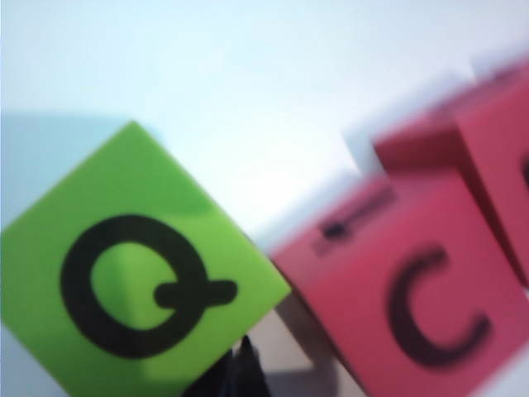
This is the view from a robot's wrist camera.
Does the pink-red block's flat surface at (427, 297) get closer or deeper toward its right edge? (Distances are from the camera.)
deeper
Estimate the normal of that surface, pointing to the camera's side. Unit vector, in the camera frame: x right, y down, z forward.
(0.16, 0.05, -0.99)
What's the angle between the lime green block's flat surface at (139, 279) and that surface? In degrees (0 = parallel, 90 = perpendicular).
4 degrees
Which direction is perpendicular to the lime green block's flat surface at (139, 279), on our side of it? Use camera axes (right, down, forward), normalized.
(0.09, 0.02, -1.00)
